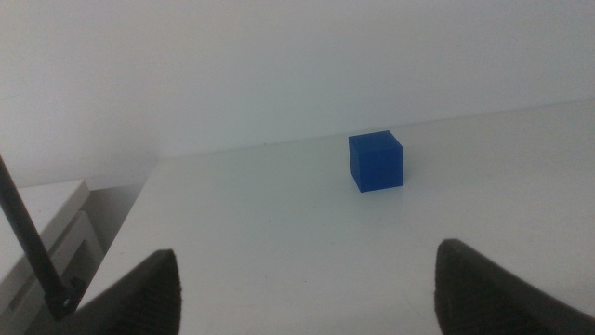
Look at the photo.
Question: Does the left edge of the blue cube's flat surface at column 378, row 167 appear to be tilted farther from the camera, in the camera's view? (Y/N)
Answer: N

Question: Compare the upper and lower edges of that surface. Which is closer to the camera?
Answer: the upper edge

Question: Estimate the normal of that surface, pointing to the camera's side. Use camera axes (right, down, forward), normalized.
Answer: x=0.08, y=0.50, z=-0.86

